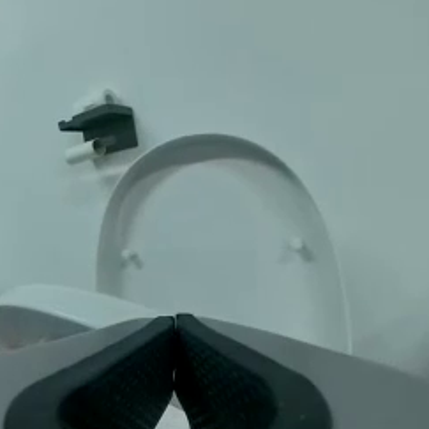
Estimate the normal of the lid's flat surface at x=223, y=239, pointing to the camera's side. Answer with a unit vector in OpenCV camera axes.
x=-0.29, y=0.04, z=-0.96

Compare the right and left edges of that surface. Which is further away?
Left

